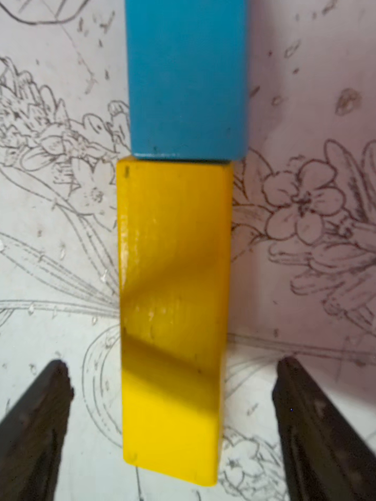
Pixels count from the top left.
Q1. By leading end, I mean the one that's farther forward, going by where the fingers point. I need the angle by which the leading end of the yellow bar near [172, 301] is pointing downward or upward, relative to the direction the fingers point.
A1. 74° up

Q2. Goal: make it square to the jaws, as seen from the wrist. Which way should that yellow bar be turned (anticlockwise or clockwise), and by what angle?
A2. turn it 2° anticlockwise

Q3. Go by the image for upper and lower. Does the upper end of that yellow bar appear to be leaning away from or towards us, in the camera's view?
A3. towards

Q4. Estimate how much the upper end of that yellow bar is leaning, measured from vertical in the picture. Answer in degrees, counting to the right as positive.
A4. 2

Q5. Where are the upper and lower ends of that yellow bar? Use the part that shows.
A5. [177, 158] and [165, 484]

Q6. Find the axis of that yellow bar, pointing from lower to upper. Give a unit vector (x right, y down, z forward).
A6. x=0.05, y=-0.93, z=-0.36

